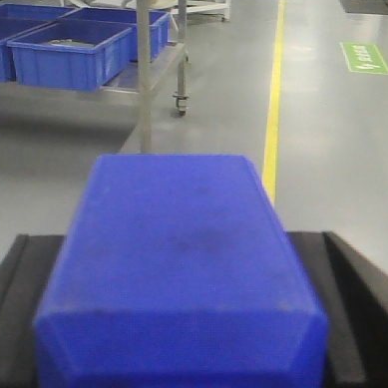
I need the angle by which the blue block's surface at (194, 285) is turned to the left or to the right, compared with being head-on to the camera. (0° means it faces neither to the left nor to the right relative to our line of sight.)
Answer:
Left by 1 degree.
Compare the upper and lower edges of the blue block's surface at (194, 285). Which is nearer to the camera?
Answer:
Lower.
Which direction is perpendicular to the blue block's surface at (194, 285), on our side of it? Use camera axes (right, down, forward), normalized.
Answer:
(-0.02, -0.86, -0.51)
